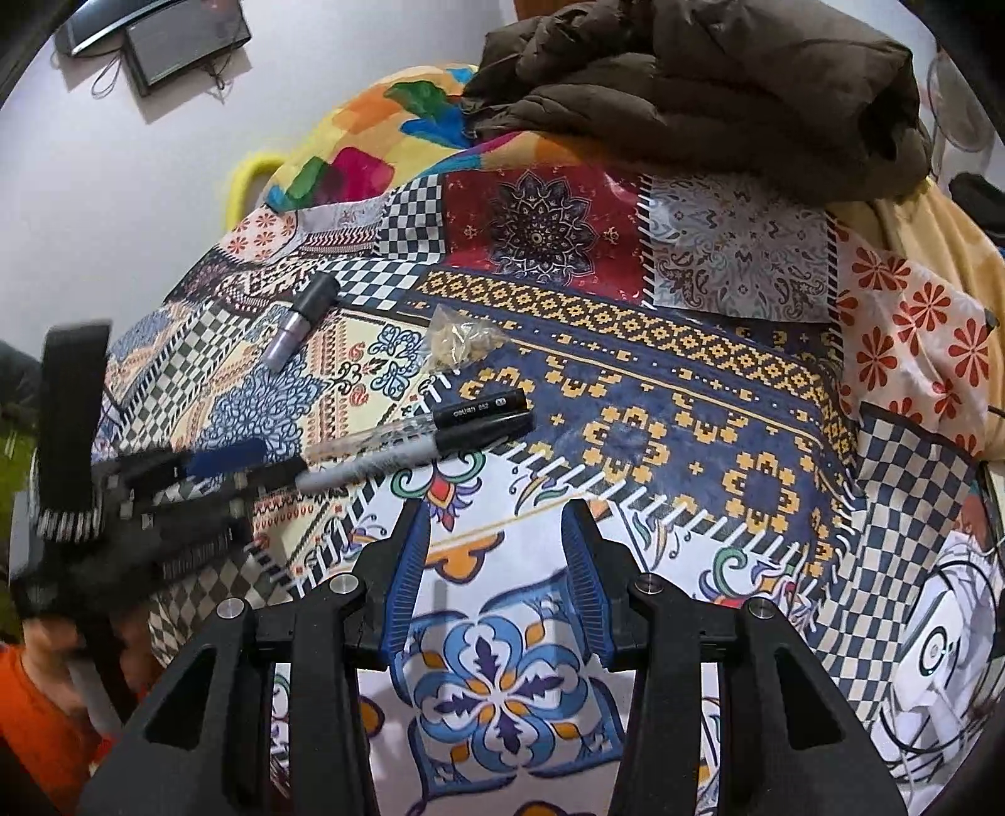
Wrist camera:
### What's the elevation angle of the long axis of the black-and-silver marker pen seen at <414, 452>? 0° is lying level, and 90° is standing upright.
0°

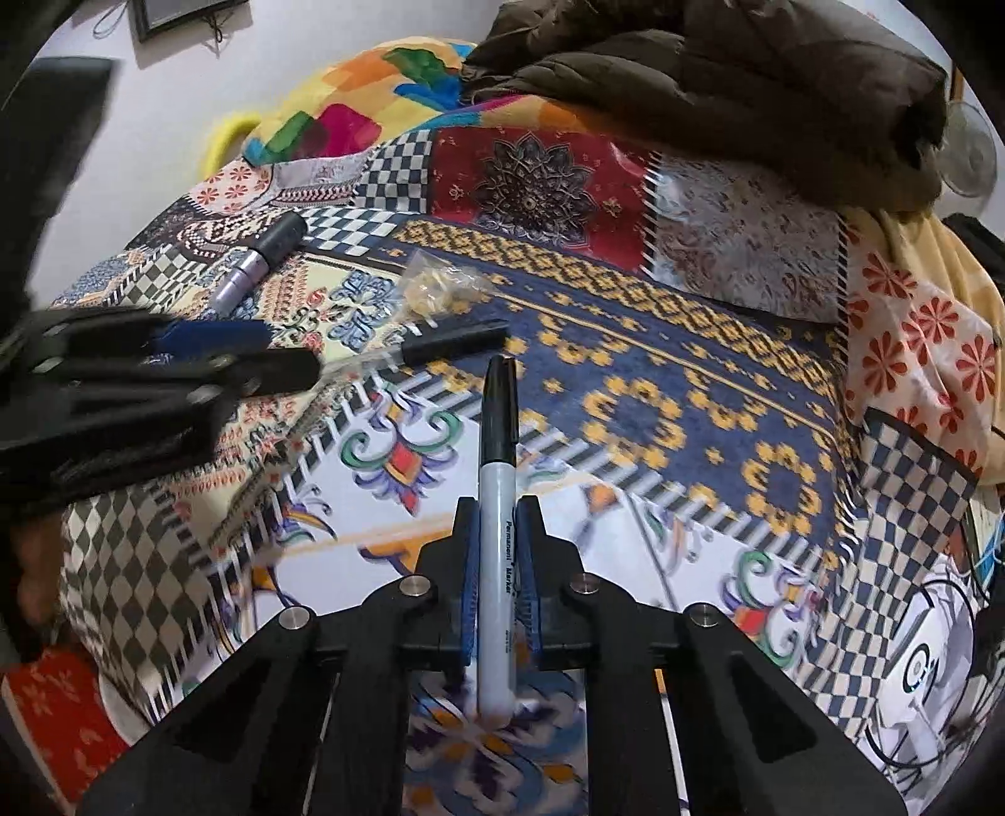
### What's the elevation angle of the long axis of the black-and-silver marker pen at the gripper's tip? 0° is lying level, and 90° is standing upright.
6°

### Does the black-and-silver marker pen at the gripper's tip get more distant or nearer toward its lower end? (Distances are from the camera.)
nearer

